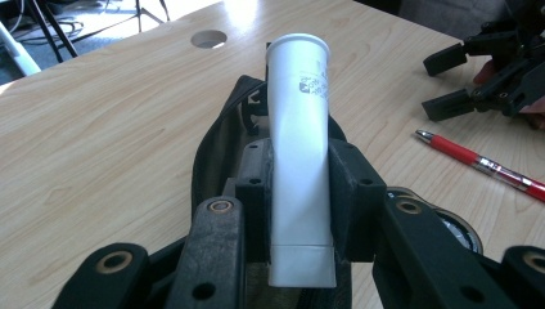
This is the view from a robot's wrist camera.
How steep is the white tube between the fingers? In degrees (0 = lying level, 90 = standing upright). 20 deg
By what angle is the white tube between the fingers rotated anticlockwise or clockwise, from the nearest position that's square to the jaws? 0 deg
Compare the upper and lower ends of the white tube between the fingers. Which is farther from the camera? The upper end
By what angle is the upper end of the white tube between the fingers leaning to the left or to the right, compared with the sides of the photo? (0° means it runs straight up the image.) To the left by 2 deg
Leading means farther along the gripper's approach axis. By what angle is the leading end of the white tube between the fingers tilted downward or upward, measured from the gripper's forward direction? Upward by 53 deg
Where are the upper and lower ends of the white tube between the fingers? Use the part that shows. (295,33) and (304,286)
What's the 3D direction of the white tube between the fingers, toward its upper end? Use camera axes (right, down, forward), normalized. (0.00, -0.94, 0.34)
